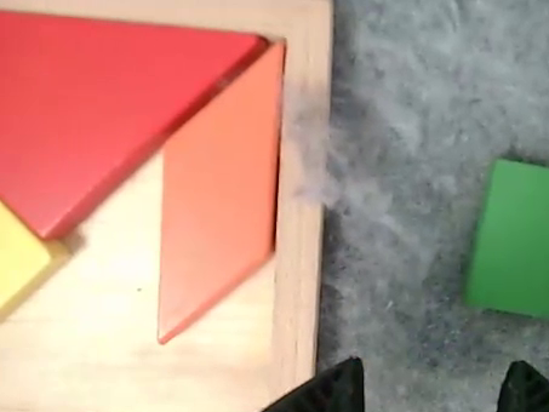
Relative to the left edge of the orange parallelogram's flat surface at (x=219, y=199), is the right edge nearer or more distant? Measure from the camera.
nearer
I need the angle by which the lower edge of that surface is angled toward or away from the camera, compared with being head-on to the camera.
away by 2 degrees
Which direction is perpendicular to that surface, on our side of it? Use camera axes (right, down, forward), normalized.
x=-0.19, y=0.04, z=-0.98
